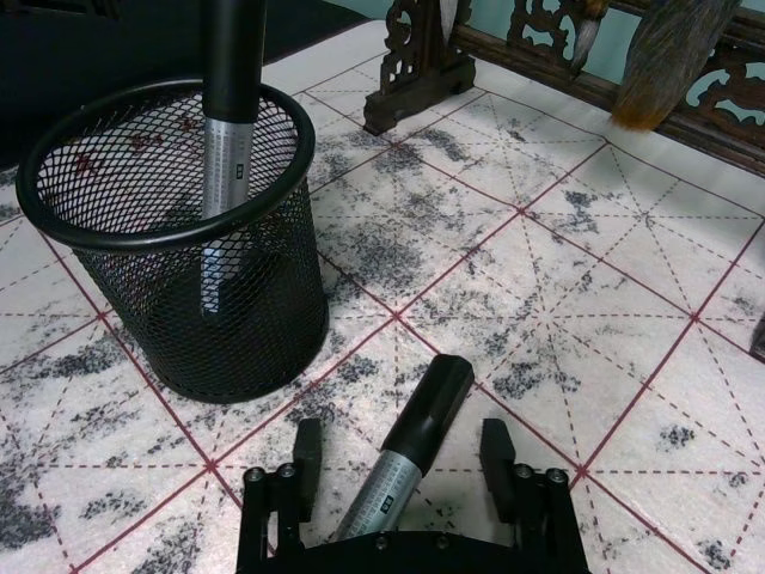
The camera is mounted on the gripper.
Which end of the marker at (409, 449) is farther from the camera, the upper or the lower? upper
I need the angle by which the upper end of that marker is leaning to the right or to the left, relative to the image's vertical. right by 29 deg
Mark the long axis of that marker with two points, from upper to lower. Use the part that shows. (461, 357) and (352, 550)
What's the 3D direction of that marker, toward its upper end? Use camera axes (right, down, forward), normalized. x=0.51, y=-0.70, z=0.50
